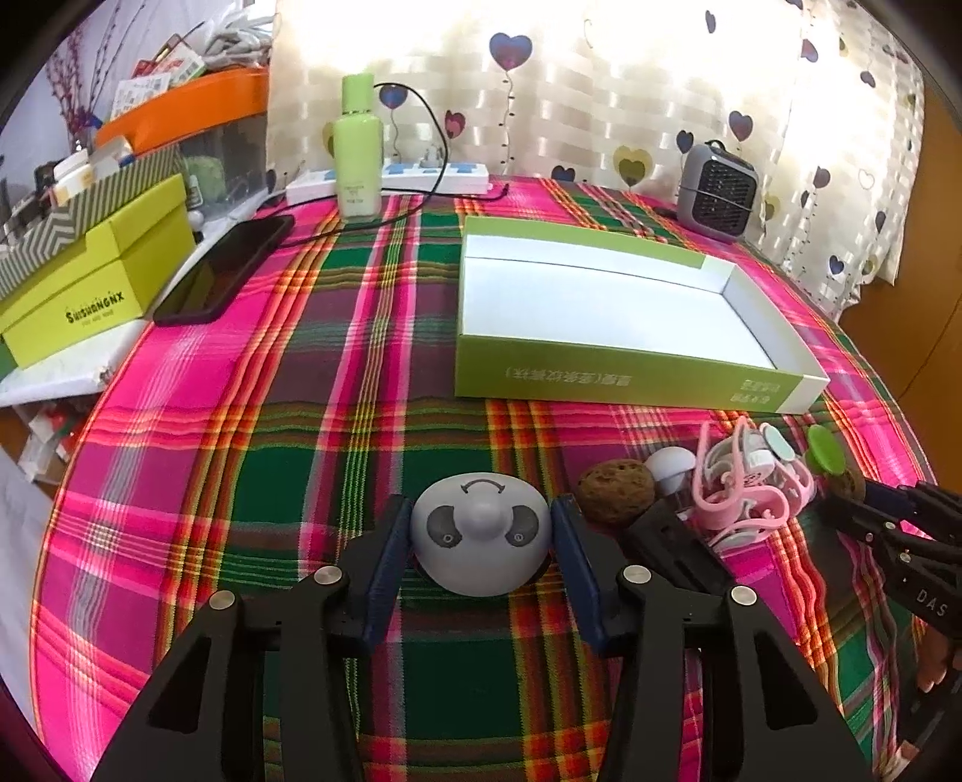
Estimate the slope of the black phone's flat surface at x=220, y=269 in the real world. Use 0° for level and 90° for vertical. 4 degrees
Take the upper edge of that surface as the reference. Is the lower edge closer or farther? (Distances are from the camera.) closer
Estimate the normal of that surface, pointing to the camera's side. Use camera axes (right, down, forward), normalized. (0.06, -0.64, -0.77)
